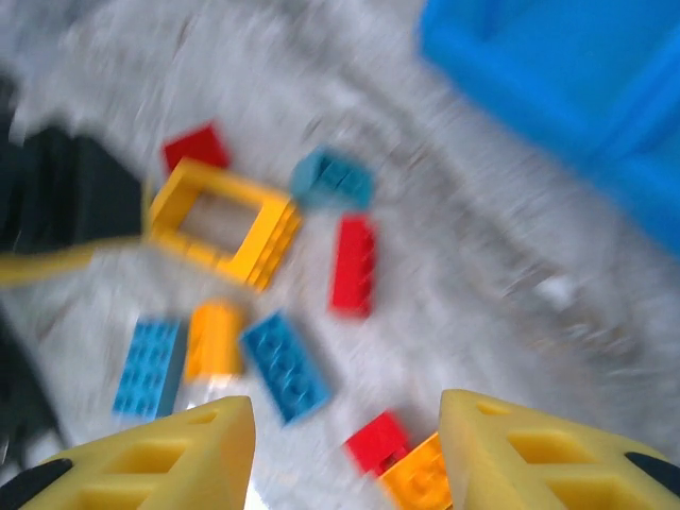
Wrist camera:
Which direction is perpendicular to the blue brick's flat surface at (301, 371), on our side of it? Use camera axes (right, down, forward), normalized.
x=-0.25, y=-0.31, z=-0.92

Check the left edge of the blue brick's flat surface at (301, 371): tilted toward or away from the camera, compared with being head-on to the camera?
Away from the camera.

